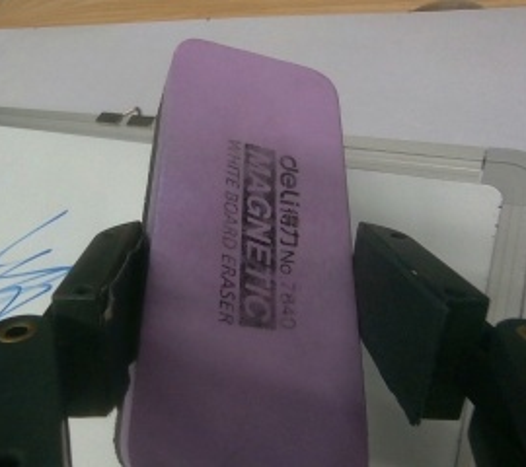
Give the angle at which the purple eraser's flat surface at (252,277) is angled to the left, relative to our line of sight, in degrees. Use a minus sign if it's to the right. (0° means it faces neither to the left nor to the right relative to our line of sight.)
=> -17
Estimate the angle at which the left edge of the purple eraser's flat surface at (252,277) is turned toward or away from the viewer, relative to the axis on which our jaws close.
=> Toward by 10 deg.
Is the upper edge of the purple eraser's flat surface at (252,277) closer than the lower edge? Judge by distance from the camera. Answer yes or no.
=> No.
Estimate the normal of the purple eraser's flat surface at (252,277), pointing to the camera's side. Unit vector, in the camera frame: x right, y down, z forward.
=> (0.30, -0.38, -0.88)
